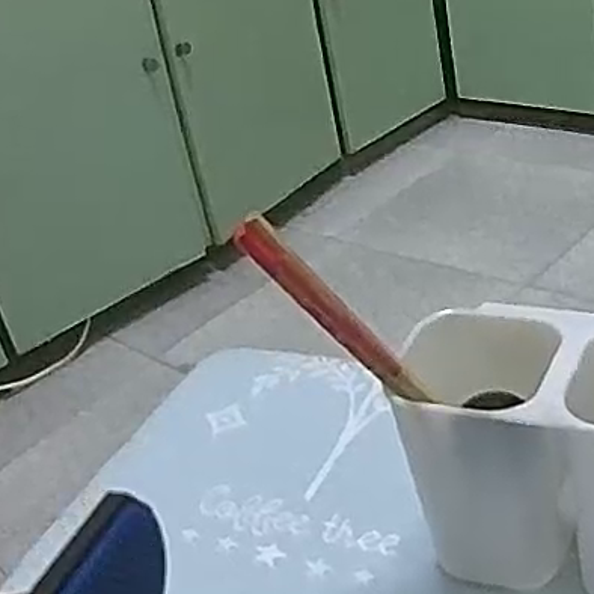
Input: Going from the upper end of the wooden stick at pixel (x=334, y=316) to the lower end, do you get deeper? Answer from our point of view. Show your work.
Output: Ends: lower (x=428, y=409); upper (x=242, y=222)
Axis, upper to lower (right, down, forward): [0.64, 0.64, 0.43]
Result: Yes
